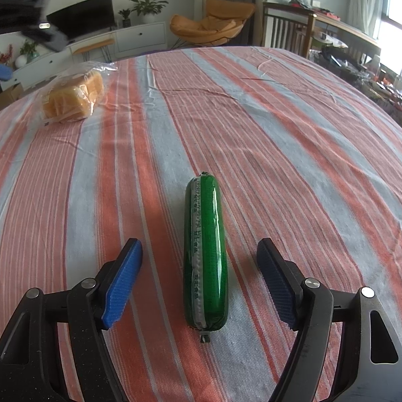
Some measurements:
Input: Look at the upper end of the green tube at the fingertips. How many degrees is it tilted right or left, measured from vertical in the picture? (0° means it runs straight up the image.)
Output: 3 deg left
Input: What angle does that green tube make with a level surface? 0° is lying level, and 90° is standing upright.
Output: 2 deg
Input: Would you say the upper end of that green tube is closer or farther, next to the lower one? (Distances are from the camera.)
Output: farther
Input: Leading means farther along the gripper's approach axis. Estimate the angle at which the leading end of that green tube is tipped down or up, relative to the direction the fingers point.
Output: 39 deg up
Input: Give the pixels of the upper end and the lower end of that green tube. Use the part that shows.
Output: (200, 172) and (208, 342)
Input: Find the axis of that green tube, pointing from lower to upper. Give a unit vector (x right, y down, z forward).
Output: x=-0.04, y=-0.84, z=0.55
